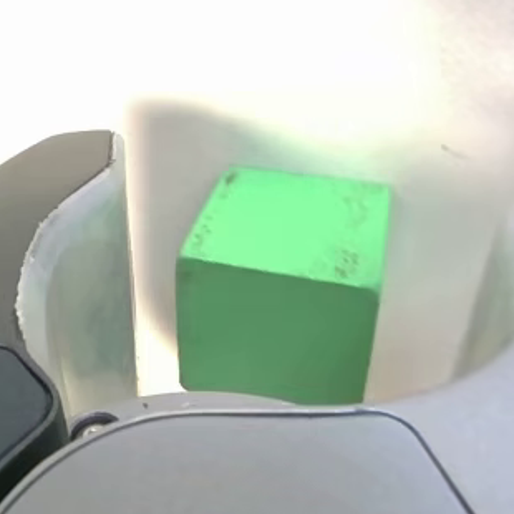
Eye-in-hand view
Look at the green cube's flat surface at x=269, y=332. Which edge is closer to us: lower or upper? the upper edge
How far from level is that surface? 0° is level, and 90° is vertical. 3 deg
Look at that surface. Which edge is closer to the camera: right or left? the right edge
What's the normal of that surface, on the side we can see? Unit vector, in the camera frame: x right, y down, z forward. (-0.21, 0.51, -0.83)
